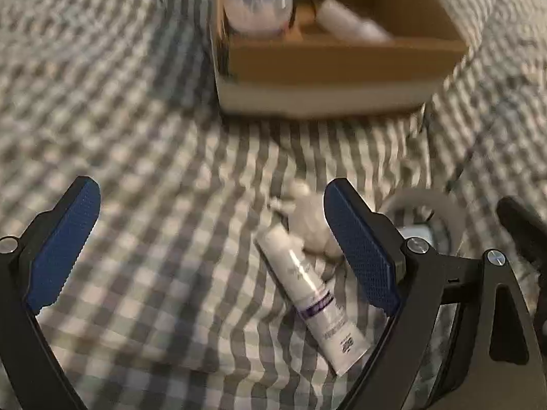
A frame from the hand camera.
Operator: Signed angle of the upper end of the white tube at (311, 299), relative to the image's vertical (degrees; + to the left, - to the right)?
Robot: 34
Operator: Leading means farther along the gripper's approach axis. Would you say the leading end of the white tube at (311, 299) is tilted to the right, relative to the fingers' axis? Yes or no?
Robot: No
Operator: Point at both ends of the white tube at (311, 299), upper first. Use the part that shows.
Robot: (265, 229) and (357, 365)
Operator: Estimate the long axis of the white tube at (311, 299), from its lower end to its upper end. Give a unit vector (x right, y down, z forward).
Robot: [-0.55, -0.82, 0.12]
